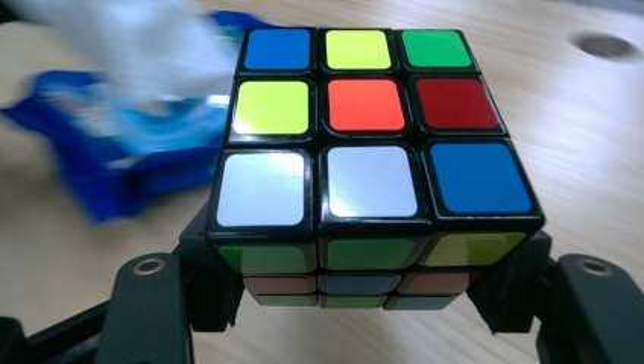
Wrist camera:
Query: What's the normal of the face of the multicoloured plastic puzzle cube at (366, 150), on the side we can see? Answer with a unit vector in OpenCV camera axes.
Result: x=-0.02, y=-0.48, z=-0.88
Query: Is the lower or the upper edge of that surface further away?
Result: The upper edge
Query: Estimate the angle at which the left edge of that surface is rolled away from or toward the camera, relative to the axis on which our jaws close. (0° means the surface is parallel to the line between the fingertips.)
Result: 2 degrees away from the camera
